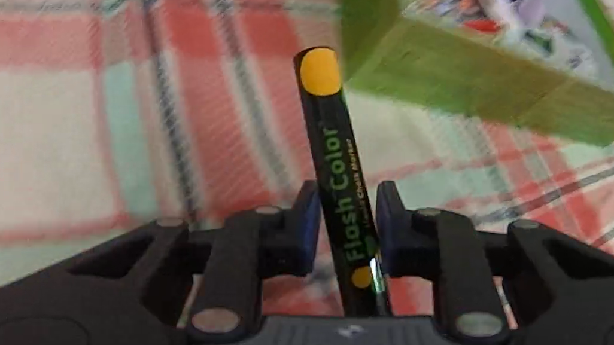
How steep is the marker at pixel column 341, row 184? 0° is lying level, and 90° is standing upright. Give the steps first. Ends: lower column 370, row 319; upper column 314, row 47
Axis, upper to lower (right, down, forward): (0.19, 0.98, 0.00)
Up: (0.38, -0.44, -0.81)
Result: 21 degrees.
